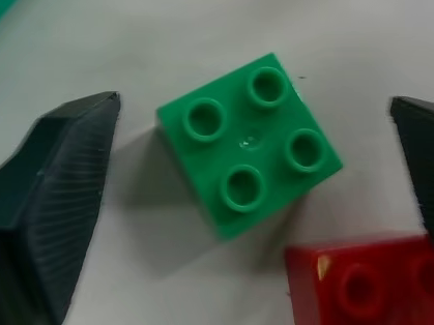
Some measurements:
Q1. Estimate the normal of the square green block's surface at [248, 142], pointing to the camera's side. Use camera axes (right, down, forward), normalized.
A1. (0.04, -0.11, -0.99)

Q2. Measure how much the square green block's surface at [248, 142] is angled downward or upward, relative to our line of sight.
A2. 9 degrees up

